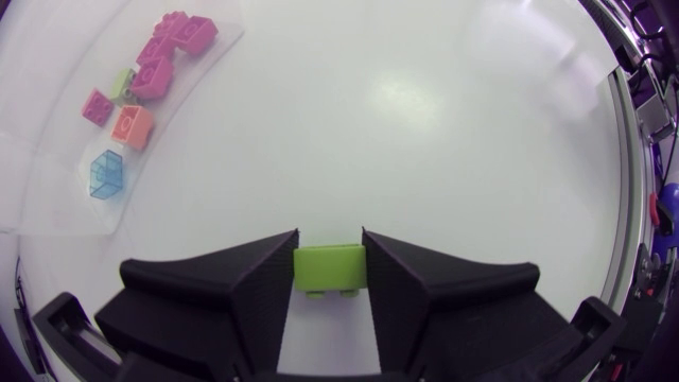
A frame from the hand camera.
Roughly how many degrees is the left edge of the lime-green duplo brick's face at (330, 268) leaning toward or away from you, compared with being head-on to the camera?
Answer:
3 degrees away
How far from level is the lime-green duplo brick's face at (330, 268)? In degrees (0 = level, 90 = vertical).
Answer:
8 degrees
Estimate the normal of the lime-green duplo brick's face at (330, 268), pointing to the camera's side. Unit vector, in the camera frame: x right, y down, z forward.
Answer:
x=-0.02, y=-0.05, z=-1.00
